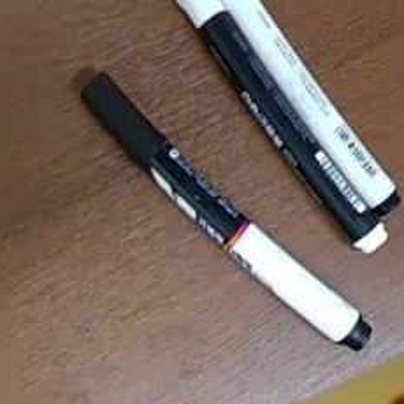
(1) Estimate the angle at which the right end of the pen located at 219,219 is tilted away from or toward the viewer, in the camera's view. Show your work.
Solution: Ends: right 366,342; left 88,81
Axis, left to right (right, down, forward): x=0.74, y=0.67, z=0.00
Result: 2° away from the viewer
